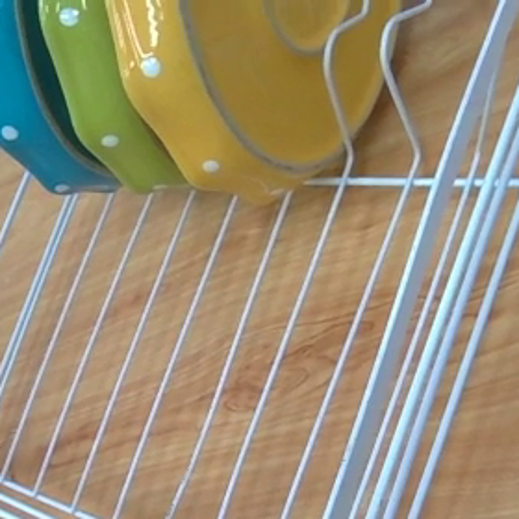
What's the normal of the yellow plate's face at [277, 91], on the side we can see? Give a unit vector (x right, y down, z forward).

[0.80, 0.14, -0.58]

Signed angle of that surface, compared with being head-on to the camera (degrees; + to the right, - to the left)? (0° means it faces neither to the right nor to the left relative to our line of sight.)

55

